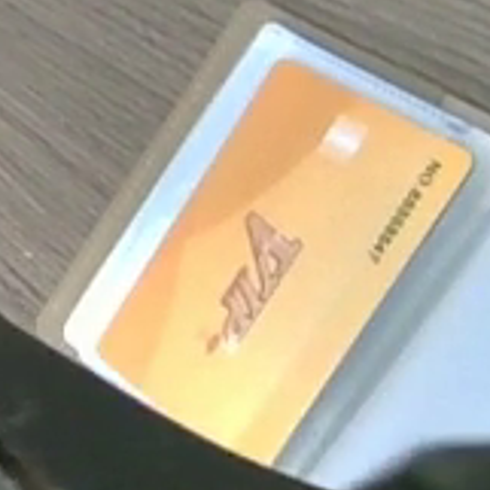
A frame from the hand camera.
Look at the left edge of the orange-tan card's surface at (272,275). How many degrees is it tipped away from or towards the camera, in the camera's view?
Away by 31 degrees.

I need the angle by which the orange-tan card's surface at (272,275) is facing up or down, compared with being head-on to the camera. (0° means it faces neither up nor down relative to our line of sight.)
Up by 14 degrees.

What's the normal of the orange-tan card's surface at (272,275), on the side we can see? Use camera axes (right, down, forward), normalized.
(-0.52, -0.23, -0.82)

